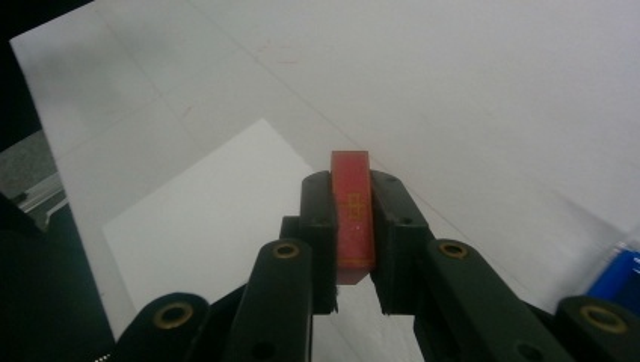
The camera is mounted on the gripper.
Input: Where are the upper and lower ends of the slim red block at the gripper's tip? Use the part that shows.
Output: (350, 150) and (357, 284)
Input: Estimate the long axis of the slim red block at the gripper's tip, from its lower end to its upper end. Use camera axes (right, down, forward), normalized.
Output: [0.00, -0.86, 0.50]
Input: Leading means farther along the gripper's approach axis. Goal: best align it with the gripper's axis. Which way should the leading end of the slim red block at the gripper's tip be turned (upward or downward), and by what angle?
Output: turn it downward by 42°
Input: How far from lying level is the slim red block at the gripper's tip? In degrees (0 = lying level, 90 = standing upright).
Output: 1°
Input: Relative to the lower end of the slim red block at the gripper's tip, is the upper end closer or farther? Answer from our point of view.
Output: farther
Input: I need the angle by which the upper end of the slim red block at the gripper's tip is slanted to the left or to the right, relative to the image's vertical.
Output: to the left by 3°
